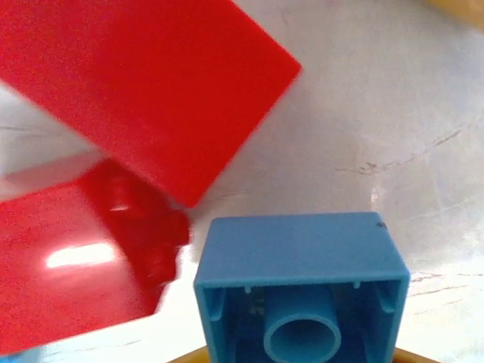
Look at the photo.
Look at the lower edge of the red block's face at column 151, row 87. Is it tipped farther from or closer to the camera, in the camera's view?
Farther.
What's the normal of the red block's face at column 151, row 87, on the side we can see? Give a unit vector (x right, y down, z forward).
[-0.06, 0.35, -0.93]
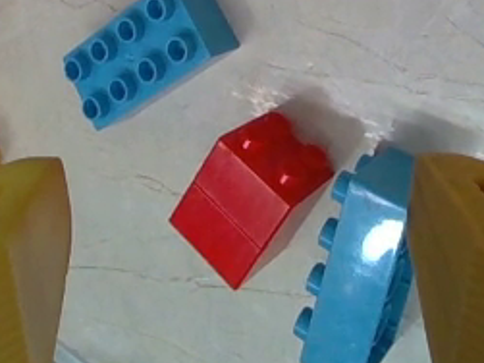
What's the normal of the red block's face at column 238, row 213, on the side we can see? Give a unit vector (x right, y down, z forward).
[-0.52, 0.32, -0.79]
